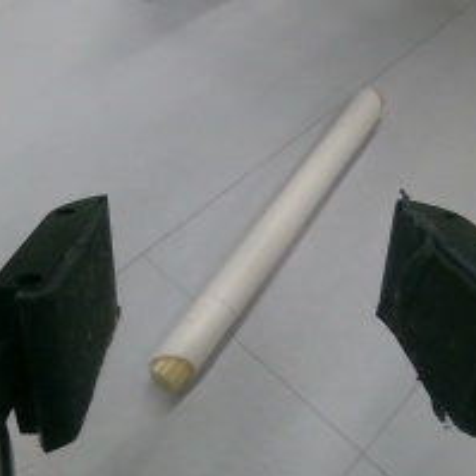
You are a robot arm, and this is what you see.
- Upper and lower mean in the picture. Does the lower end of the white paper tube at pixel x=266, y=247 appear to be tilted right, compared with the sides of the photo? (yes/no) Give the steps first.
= Ends: lower x=161, y=388; upper x=379, y=95
Result: no
